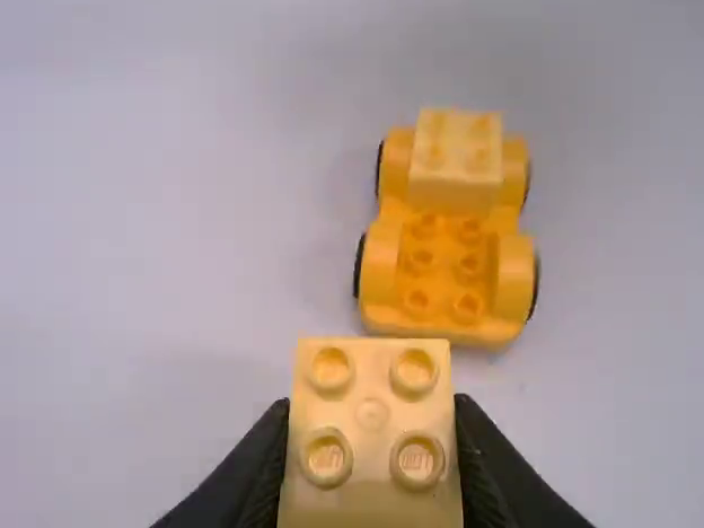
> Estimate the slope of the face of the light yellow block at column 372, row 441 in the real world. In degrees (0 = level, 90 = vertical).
4°
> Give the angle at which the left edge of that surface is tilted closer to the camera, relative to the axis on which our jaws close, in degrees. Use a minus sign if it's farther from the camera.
-2
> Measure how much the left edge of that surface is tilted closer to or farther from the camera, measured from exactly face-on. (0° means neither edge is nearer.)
2° farther
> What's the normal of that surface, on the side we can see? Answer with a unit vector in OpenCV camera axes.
[-0.07, -0.46, -0.88]
